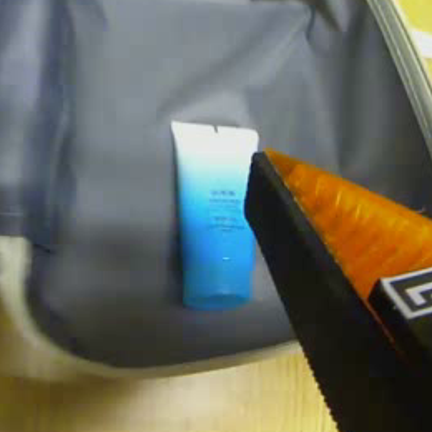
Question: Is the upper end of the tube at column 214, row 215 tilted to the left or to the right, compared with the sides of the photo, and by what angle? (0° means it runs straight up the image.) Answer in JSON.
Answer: {"direction": "left", "degrees": 3}

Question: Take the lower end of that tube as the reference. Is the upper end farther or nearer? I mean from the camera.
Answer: Farther.

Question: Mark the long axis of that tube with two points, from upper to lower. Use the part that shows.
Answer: column 208, row 119 and column 218, row 310

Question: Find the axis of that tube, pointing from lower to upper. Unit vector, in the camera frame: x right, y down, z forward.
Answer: (-0.06, -0.94, 0.35)

